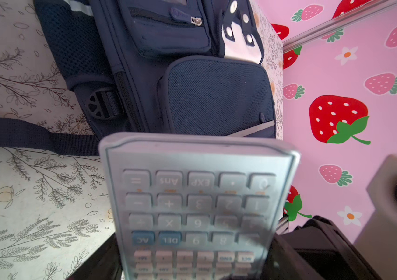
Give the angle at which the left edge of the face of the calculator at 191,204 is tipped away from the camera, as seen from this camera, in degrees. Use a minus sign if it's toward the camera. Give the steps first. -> Normal (right, down, forward): x=0.06, y=0.32, z=-0.95
Result: -2
